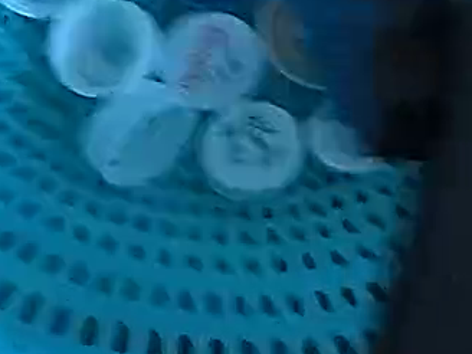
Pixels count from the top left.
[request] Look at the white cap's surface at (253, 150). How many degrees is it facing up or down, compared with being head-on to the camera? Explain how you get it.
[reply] Normal (right, down, forward): x=0.09, y=0.04, z=-0.99
Result: Down by 1°.
